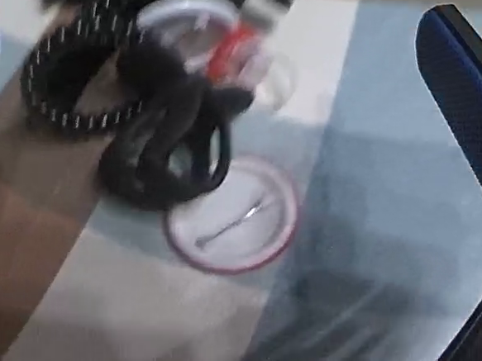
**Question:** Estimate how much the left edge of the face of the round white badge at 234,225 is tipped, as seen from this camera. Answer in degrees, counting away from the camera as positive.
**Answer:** 6

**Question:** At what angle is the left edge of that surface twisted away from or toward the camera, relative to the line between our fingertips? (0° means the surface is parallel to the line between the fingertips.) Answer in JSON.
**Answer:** {"direction": "away", "degrees": 8}

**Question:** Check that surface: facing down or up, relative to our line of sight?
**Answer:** Up.

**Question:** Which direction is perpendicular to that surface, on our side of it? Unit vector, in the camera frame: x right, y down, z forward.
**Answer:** x=-0.10, y=-0.37, z=-0.93

